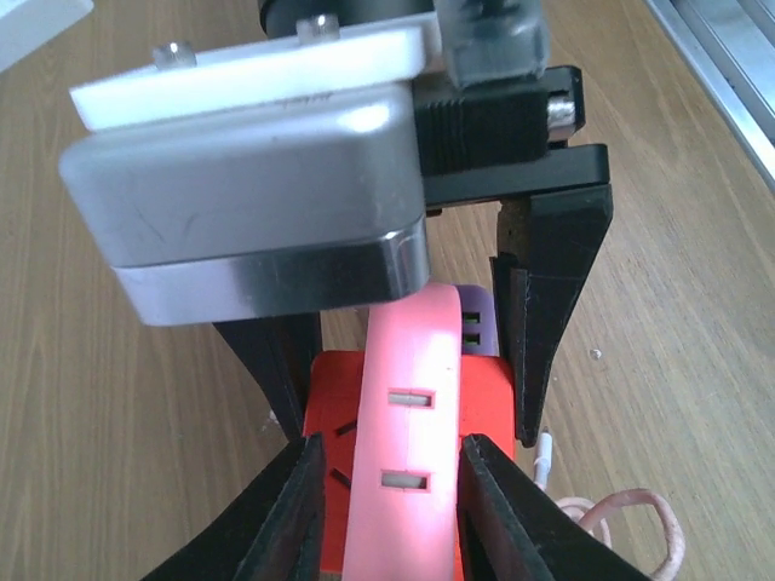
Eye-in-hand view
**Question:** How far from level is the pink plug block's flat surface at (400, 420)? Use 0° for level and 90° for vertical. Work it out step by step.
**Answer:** Normal (right, down, forward): x=-0.04, y=-0.36, z=-0.93
Up: x=-0.20, y=-0.36, z=-0.91
Result: 9 deg

